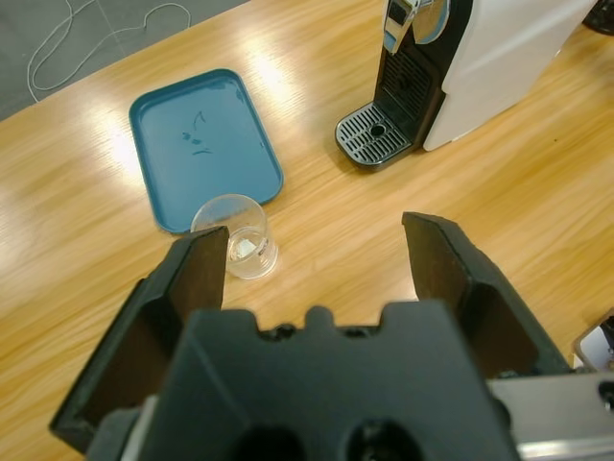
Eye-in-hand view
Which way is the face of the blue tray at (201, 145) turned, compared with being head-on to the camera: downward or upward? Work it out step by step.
Normal (right, down, forward): x=-0.06, y=-0.36, z=-0.93
Result: Up.

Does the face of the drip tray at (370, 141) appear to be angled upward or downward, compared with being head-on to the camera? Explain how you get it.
Normal (right, down, forward): x=-0.07, y=-0.35, z=-0.94
Result: Up.

